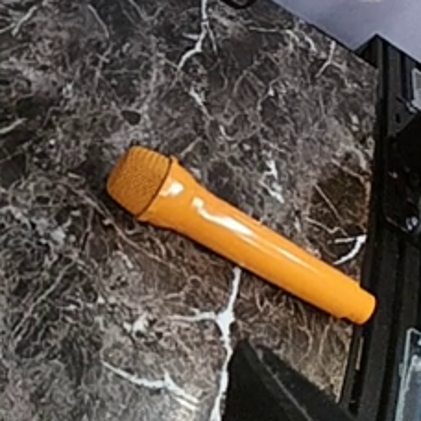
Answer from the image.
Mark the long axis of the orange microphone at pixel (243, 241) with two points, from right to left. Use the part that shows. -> (371, 314) and (114, 167)
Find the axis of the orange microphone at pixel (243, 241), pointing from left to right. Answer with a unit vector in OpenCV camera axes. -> [0.81, 0.47, 0.36]
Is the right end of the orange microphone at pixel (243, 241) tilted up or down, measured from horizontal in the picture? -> Down.
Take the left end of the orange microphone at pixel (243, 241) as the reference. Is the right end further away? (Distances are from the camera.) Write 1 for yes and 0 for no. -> 1
